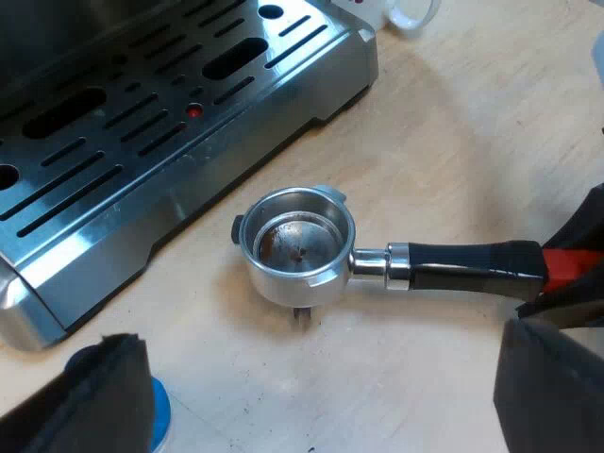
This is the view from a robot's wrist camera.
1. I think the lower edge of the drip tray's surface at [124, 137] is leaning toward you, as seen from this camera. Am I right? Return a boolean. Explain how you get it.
Normal (right, down, forward): (0.08, -0.58, -0.81)
Result: true
